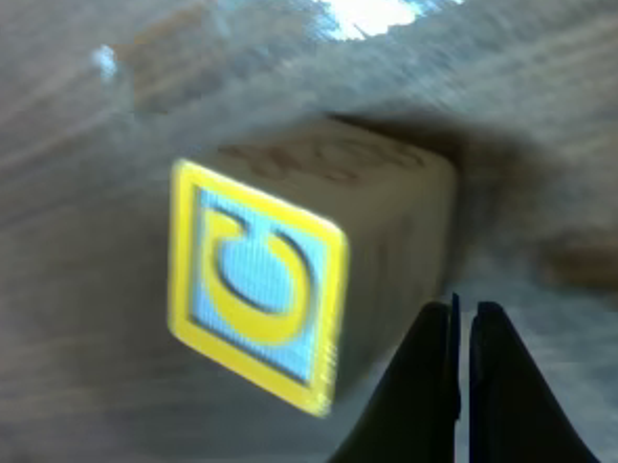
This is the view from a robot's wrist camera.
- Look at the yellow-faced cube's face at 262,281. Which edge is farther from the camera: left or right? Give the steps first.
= Normal (right, down, forward): x=-0.60, y=0.33, z=-0.73
Result: left
